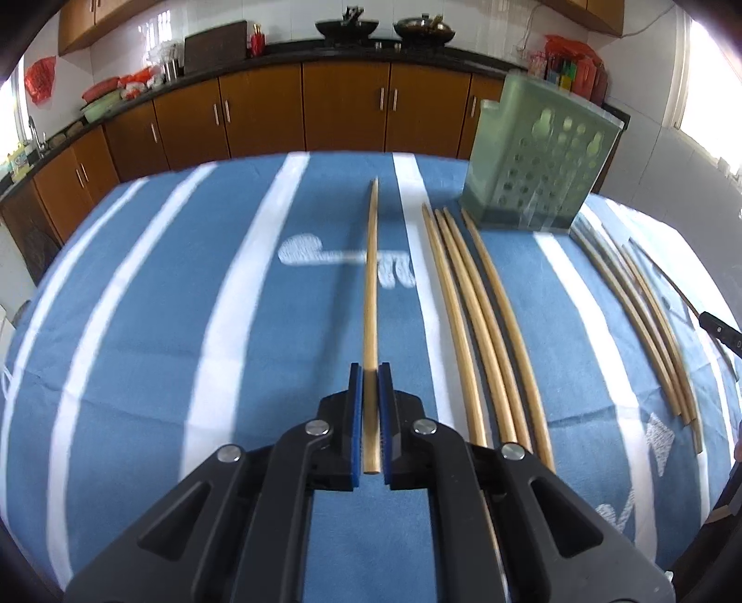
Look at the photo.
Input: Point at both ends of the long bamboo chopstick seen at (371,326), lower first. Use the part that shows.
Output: (369,473) and (372,178)
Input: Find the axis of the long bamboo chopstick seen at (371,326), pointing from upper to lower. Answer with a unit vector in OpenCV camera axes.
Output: [-0.01, 0.73, -0.68]
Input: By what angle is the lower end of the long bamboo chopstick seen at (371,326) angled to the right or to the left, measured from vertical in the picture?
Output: 1 deg left
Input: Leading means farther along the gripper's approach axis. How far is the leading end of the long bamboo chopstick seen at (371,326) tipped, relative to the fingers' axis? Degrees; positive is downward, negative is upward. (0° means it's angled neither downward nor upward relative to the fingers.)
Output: -32
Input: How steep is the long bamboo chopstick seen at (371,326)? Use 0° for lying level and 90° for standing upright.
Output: 4 deg
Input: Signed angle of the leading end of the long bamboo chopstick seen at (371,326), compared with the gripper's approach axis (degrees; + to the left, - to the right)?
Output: -1
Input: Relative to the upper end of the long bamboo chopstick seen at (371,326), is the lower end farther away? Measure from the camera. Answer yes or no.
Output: No
